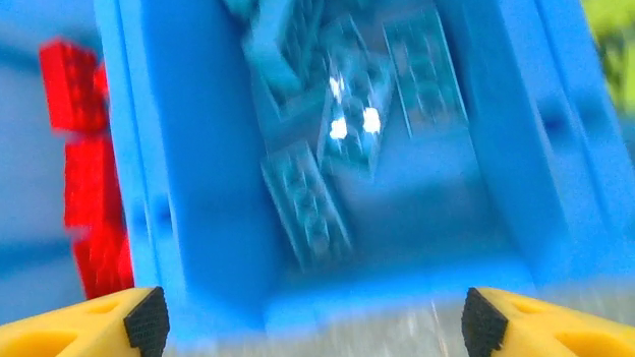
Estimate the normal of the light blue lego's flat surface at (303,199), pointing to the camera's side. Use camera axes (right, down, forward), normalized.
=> (-0.15, -0.04, -0.99)
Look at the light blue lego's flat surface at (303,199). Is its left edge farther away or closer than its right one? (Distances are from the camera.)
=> farther away
